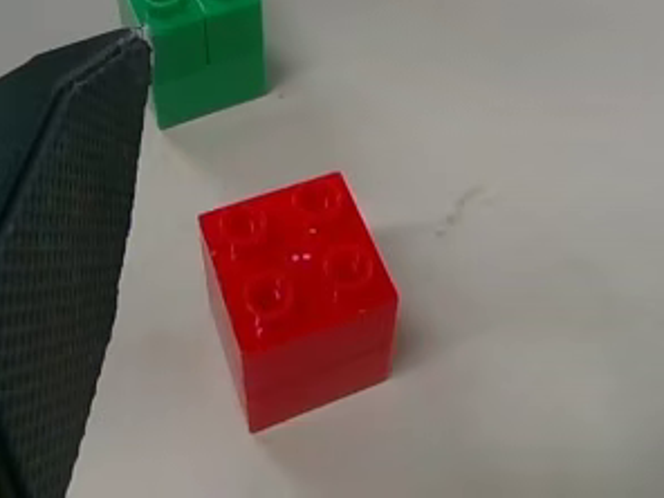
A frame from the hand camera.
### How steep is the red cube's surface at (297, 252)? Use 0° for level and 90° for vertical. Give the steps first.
Normal (right, down, forward): [-0.05, -0.47, -0.88]
Up: [0.04, -0.51, -0.86]
Result: 5 degrees.

